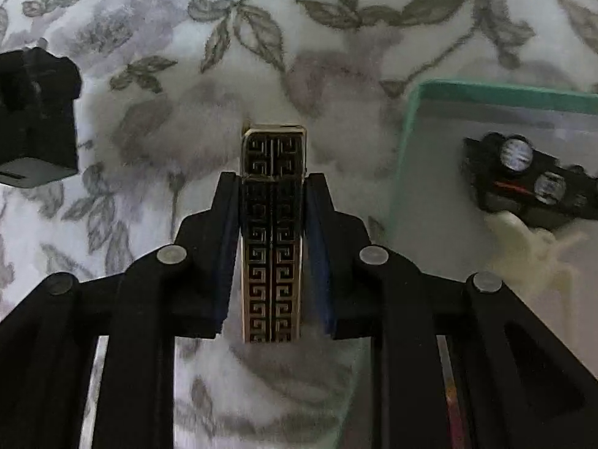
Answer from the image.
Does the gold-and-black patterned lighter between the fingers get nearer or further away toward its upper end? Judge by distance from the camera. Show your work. Ends: upper (271, 125); lower (271, 343)
Axis, lower to upper (right, down, forward): x=0.01, y=-0.93, z=-0.36
Result: nearer
